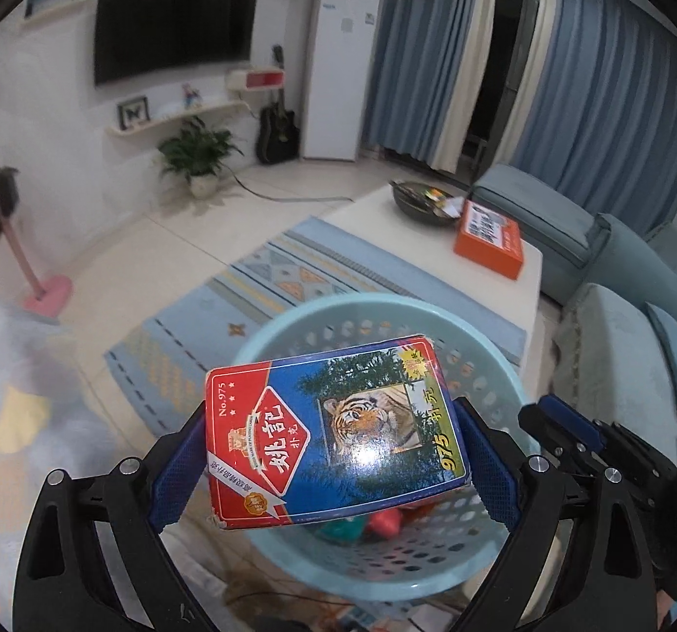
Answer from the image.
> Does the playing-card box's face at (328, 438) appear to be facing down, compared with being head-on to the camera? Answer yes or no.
No.
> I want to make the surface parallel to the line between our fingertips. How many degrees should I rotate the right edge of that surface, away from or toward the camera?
Turn it away from the camera by 1°.
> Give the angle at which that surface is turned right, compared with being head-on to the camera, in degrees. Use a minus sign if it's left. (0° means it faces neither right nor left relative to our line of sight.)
-2
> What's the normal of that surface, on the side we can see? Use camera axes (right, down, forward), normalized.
[0.00, -0.57, -0.82]
